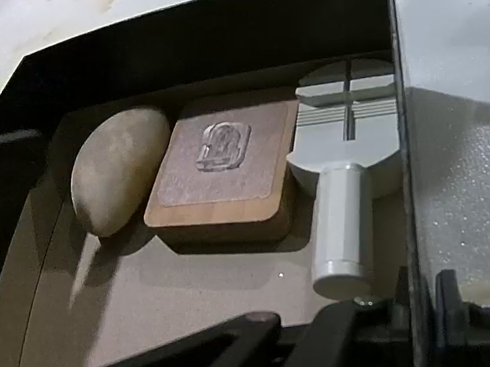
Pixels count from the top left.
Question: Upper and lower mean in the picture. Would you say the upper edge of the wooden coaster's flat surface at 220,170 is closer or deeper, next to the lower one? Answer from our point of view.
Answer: Deeper.

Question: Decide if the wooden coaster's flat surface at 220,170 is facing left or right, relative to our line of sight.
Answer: Left.

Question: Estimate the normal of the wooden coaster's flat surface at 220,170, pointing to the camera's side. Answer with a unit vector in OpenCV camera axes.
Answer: x=-0.38, y=-0.57, z=-0.73

